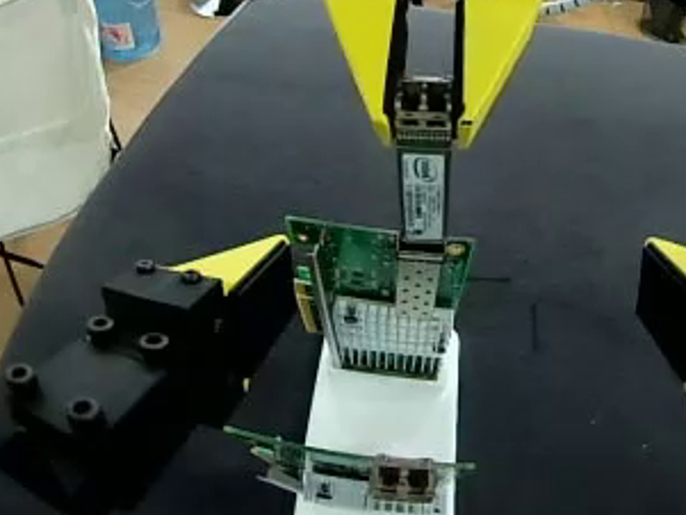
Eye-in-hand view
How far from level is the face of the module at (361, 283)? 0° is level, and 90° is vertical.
86°.
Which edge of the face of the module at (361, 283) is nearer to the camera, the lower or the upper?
The upper edge.
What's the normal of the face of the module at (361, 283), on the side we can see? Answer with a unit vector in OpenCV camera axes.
x=-0.22, y=0.79, z=-0.58
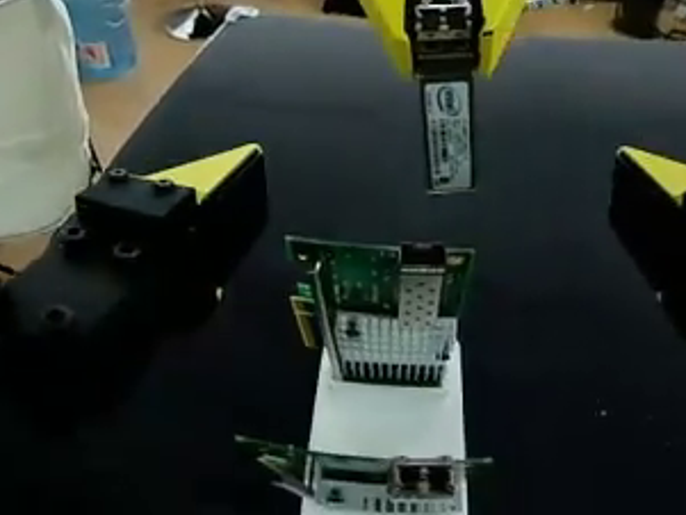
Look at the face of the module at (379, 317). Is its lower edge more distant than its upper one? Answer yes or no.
Yes.
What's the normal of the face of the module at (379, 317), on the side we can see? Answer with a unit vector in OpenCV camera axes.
x=-0.19, y=0.77, z=-0.61
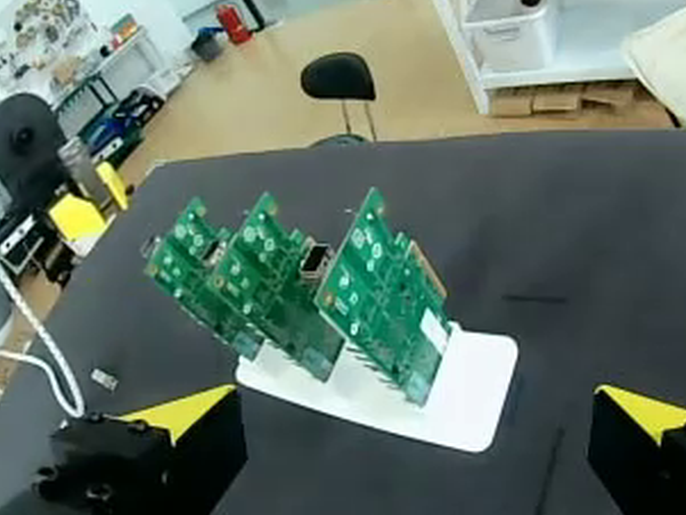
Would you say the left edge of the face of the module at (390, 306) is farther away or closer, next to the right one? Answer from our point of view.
Closer.
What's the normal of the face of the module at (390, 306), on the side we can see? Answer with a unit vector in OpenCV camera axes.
x=0.77, y=0.04, z=-0.64
